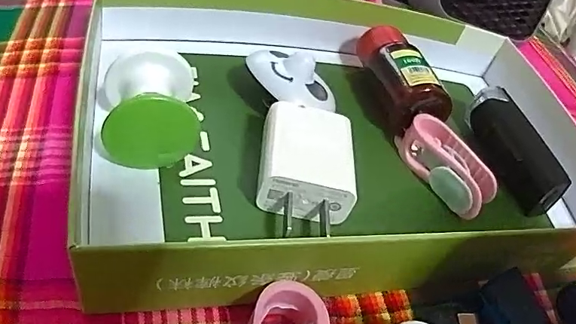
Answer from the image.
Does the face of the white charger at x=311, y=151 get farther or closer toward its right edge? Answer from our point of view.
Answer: farther
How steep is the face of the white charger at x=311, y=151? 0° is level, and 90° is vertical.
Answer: 2°
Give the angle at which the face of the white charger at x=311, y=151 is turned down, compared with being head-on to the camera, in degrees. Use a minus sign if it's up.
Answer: -45
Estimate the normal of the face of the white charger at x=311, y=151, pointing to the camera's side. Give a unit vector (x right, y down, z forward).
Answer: [0.27, -0.66, -0.70]
